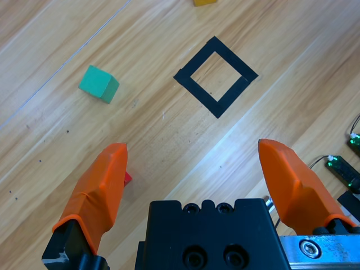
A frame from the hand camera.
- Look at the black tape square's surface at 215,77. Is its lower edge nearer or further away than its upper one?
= nearer
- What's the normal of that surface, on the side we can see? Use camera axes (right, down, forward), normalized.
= (-0.02, -0.10, -1.00)
